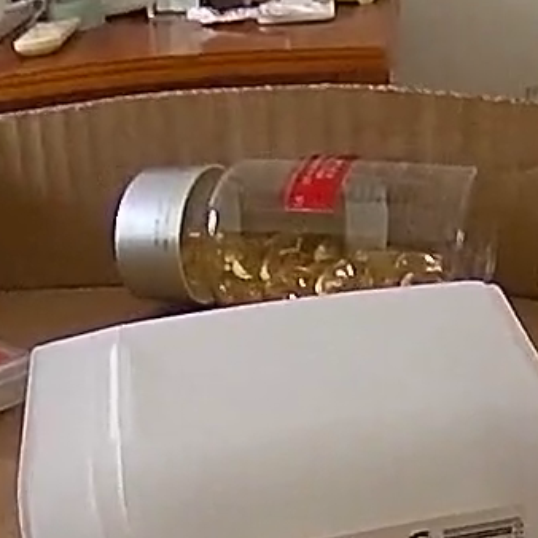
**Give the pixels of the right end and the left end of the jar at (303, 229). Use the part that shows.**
(492, 225) and (115, 245)

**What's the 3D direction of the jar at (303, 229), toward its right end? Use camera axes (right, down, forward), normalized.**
[0.93, -0.04, -0.36]

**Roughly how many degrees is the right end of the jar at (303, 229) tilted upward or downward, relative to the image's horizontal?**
3° upward.

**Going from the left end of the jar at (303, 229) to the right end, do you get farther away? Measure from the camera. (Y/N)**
N

